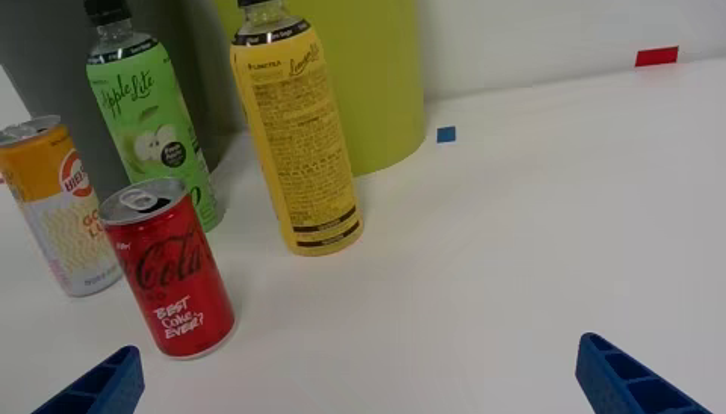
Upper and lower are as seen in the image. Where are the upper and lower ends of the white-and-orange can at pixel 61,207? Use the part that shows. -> 34,118 and 88,294
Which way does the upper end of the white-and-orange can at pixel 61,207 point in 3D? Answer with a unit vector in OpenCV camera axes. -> [-0.09, -0.91, -0.40]
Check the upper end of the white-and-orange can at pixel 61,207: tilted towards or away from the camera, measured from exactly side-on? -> Towards.
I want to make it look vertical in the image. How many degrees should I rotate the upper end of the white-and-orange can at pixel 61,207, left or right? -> Turn it right by 17°.
